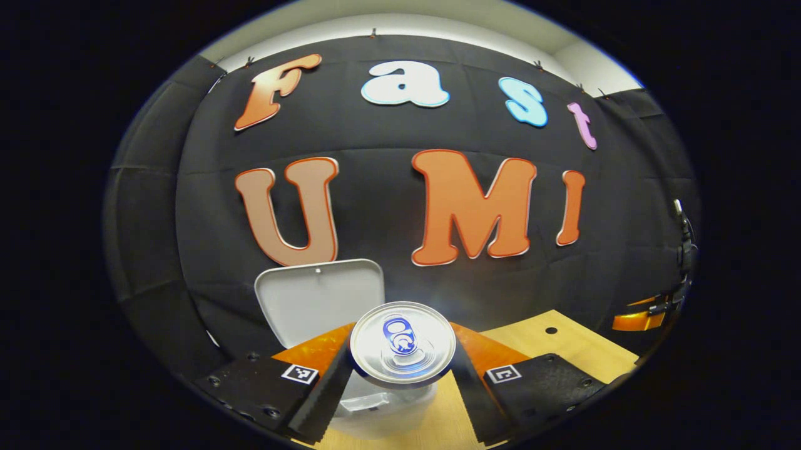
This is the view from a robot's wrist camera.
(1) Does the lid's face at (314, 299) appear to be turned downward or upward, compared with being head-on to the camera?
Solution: Down.
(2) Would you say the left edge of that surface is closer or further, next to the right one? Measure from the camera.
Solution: Closer.
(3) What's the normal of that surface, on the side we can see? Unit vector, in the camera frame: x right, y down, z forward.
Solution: x=0.52, y=0.19, z=-0.83
